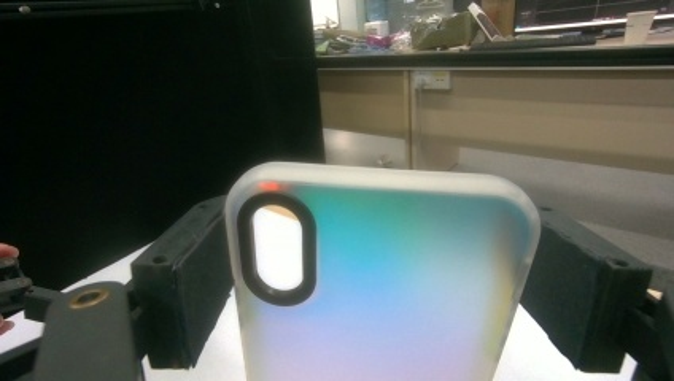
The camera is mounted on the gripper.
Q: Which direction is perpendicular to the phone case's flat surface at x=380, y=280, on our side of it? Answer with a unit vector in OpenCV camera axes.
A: [-0.06, 0.37, -0.93]
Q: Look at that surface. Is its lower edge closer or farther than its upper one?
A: Farther.
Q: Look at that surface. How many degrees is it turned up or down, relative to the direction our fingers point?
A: 4° down.
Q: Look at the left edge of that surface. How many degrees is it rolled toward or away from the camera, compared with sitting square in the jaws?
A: 4° away from the camera.
